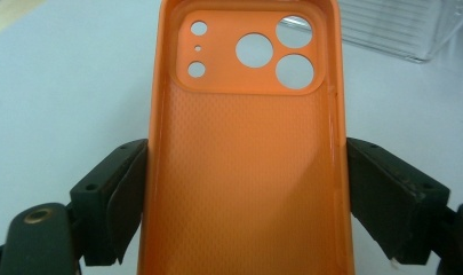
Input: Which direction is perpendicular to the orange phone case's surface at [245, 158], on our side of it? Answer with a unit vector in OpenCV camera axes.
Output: (0.02, -0.18, -0.98)
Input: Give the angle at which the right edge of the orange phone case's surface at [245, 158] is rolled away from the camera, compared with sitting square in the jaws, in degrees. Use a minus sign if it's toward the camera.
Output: -1
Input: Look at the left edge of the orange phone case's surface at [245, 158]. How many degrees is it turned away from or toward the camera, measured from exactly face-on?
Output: Toward by 4°
